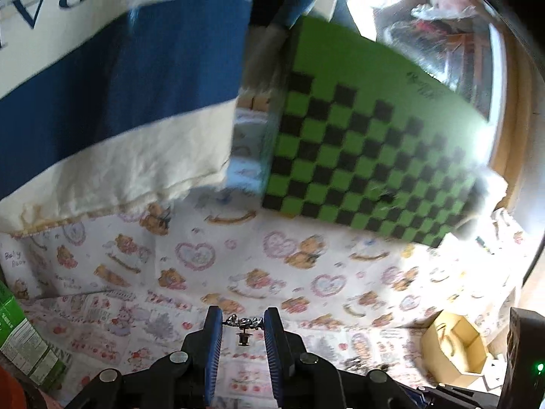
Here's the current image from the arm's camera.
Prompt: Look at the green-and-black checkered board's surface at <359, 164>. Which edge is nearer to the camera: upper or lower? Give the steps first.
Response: Normal (right, down, forward): [0.04, 0.47, -0.88]
Result: upper

